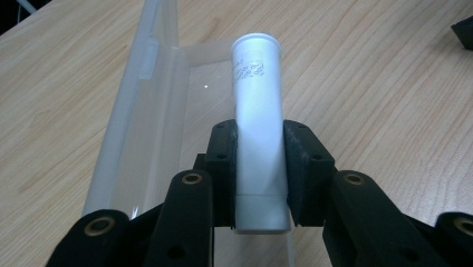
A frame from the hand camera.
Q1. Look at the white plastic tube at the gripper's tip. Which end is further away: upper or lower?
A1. Upper

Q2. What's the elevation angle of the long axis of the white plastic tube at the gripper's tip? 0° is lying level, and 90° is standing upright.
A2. 9 degrees

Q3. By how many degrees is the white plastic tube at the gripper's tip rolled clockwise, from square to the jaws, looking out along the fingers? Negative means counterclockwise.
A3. 0

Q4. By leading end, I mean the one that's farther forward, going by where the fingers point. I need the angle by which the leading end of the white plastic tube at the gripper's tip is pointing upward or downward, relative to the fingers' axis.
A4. Up by 53 degrees

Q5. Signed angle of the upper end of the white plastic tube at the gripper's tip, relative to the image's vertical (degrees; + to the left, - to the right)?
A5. 2

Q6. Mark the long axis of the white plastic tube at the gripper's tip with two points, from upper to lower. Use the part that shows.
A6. (256, 33) and (262, 233)

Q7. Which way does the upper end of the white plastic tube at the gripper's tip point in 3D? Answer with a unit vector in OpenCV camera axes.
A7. (0.00, -0.94, 0.33)

